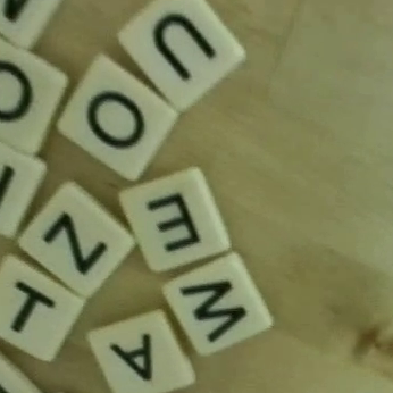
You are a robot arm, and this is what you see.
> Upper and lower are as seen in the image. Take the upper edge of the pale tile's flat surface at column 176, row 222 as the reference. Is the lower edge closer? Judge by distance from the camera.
nope
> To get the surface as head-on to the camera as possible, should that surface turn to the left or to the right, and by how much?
turn it 12° right
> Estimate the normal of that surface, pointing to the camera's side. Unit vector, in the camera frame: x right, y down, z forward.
[-0.19, 0.15, -0.97]
